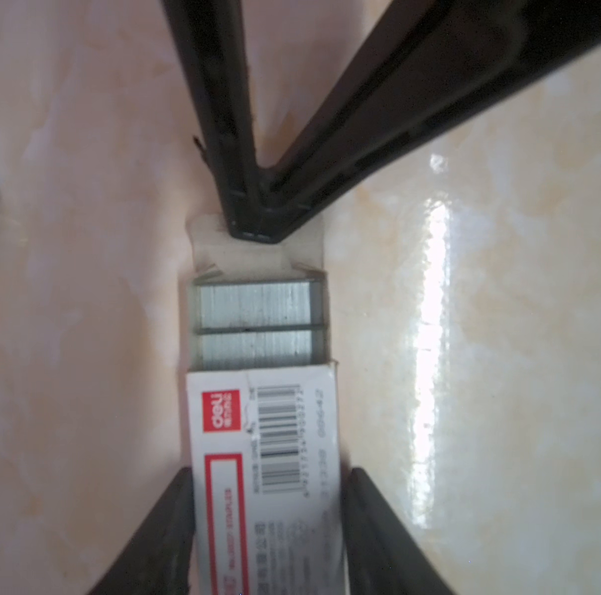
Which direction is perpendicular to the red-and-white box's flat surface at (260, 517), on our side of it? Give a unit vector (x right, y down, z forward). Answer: (0.10, 0.06, -0.99)
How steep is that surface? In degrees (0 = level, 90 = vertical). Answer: 4°
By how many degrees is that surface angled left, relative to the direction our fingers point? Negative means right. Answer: 0
